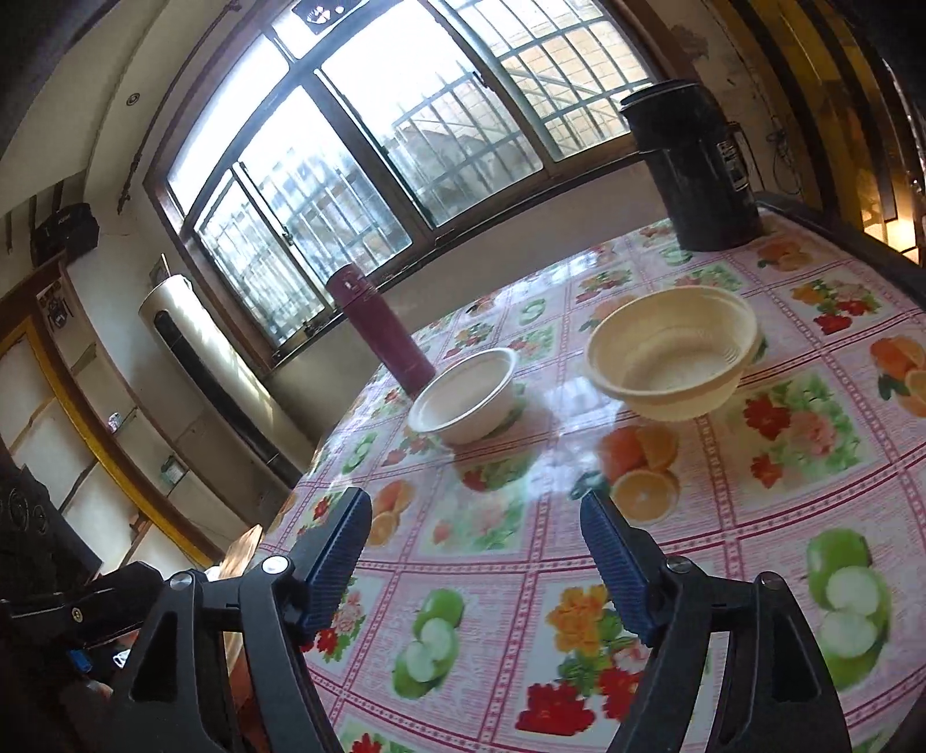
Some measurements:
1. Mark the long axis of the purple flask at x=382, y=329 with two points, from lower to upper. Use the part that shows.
x=428, y=389 and x=338, y=269
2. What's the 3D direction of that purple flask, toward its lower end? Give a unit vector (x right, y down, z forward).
(0.54, 0.76, 0.36)
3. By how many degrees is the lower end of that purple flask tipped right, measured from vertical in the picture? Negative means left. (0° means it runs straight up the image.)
37
